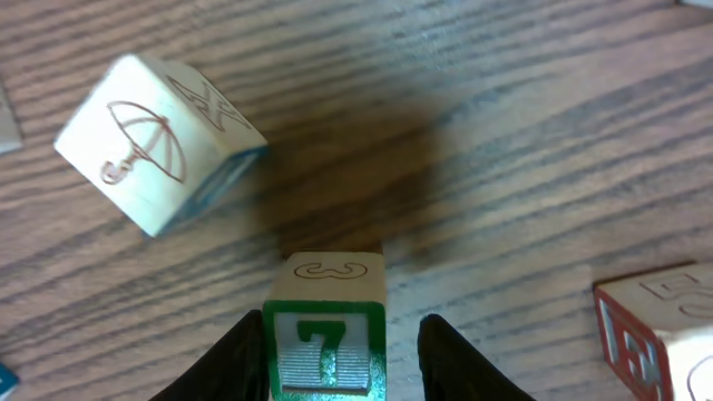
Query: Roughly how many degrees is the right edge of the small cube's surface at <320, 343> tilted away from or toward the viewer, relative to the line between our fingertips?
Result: 1 degree toward the viewer
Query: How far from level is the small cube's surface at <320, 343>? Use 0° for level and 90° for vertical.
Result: 3 degrees
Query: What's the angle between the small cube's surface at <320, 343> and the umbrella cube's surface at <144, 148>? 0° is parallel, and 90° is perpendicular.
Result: 2 degrees
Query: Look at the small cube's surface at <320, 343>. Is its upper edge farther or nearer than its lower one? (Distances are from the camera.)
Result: Nearer
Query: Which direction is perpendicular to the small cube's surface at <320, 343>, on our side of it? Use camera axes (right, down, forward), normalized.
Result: x=-0.02, y=0.21, z=-0.98
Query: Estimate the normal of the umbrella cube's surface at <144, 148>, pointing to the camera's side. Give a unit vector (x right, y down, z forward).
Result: x=-0.05, y=0.23, z=-0.97
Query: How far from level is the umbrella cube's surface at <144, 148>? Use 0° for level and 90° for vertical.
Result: 1 degree
